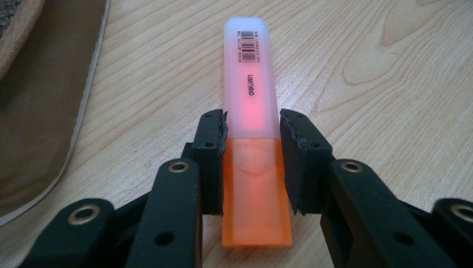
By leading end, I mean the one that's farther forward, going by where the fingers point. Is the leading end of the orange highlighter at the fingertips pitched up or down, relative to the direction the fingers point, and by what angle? 46 degrees up.
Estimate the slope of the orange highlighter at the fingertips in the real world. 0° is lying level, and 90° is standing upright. 1 degree.
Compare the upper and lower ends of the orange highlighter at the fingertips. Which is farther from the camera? The upper end.
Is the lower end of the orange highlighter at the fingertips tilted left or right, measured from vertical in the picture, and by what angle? 2 degrees right.
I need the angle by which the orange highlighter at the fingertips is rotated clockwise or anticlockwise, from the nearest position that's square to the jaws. 0 degrees.
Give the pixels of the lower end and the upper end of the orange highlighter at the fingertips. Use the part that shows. x=255, y=246 and x=248, y=17
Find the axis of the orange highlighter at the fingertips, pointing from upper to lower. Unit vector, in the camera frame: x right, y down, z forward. x=0.00, y=0.89, z=-0.45
